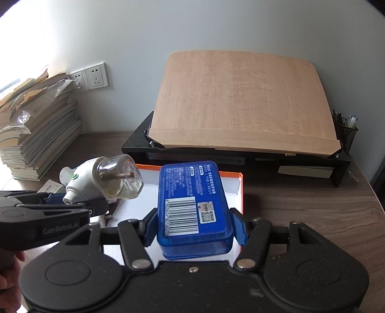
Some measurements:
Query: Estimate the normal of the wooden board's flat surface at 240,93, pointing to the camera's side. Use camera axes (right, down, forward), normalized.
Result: x=-0.15, y=-0.32, z=-0.93
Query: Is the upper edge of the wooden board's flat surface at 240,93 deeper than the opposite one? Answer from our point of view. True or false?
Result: True
